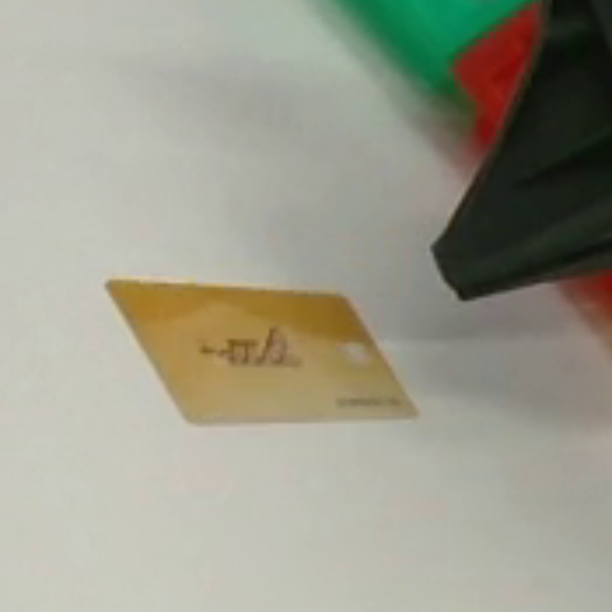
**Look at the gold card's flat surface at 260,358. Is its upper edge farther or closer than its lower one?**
Farther.

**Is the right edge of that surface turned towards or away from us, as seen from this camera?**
Away.

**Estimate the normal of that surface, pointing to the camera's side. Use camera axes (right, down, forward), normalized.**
x=0.45, y=-0.67, z=-0.58

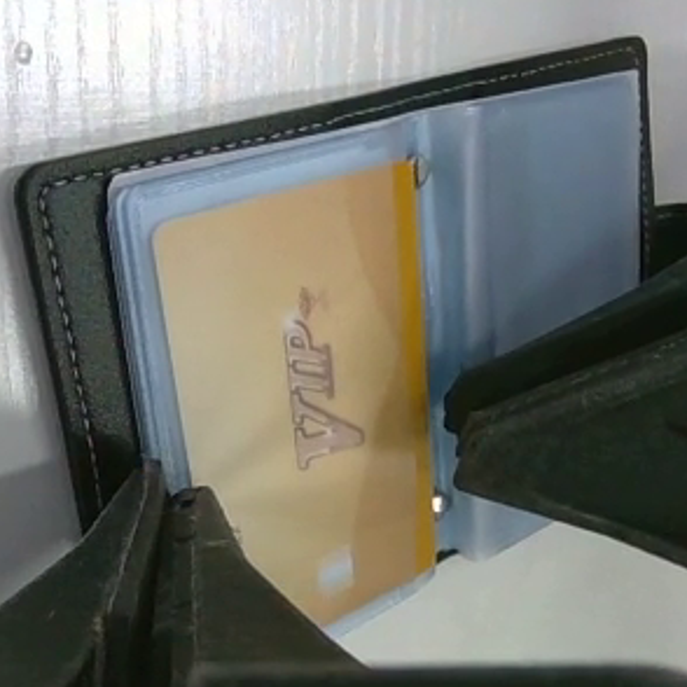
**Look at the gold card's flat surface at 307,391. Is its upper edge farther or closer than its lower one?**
Closer.

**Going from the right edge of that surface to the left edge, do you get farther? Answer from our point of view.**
No.

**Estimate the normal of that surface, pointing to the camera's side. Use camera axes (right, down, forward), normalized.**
x=0.65, y=0.18, z=-0.74

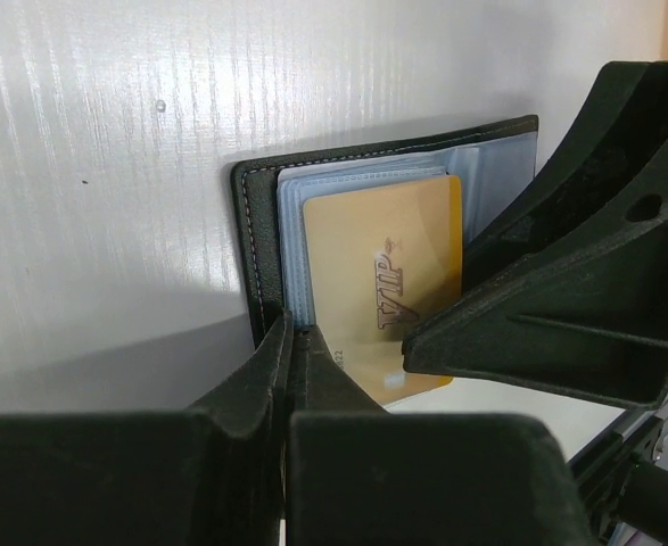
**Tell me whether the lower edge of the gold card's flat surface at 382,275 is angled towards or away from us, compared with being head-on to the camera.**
Away.

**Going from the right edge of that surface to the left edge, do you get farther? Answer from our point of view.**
No.

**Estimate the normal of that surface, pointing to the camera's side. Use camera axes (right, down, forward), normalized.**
x=0.31, y=0.22, z=-0.92

